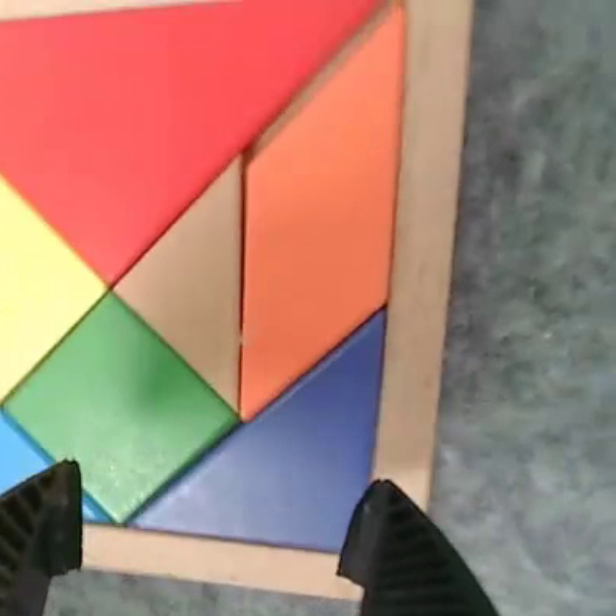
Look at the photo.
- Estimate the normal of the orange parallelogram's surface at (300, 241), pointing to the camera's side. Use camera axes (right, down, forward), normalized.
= x=-0.08, y=0.15, z=-0.99
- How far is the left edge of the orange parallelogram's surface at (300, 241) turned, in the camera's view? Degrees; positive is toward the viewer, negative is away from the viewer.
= -5
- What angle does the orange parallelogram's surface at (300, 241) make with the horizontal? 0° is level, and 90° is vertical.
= 1 deg.
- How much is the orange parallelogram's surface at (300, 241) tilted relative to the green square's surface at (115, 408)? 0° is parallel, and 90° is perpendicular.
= 2 deg.
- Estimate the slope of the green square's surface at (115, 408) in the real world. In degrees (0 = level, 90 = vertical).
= 1 deg.
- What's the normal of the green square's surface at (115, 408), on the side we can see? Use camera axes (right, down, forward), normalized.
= x=-0.06, y=0.13, z=-0.99
